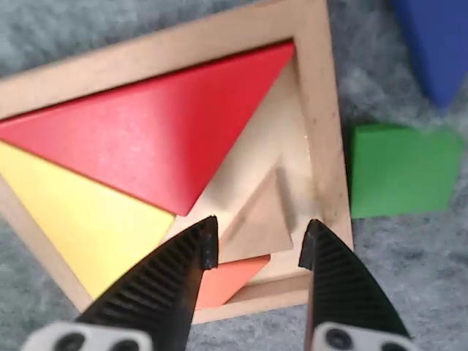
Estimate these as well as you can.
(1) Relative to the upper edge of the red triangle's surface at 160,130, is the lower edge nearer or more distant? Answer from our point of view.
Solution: more distant
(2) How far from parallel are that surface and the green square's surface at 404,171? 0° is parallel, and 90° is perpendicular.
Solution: 1 degree
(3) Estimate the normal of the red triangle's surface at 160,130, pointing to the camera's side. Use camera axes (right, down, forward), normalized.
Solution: x=0.04, y=0.54, z=-0.84
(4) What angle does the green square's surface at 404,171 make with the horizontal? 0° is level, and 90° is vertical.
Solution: 3 degrees
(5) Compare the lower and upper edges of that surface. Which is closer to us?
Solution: upper
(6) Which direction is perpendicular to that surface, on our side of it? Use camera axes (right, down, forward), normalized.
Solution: x=0.05, y=0.53, z=-0.85
